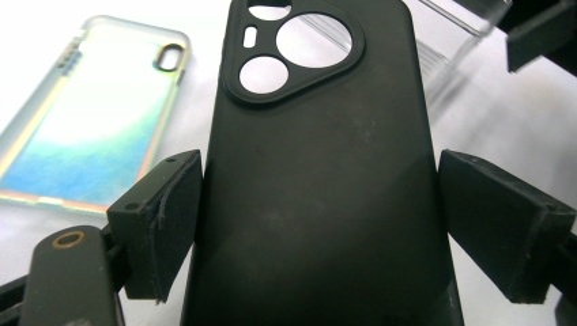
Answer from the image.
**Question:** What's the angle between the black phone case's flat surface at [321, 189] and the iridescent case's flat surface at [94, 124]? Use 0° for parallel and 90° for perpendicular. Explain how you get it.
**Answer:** Normal (right, down, forward): (0.02, -0.37, -0.93)
Other normal: (0.24, -0.51, -0.83)
Result: 16 deg.

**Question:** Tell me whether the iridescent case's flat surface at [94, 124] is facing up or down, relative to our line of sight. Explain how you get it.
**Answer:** Normal (right, down, forward): (0.24, -0.51, -0.83)
Result: Up.

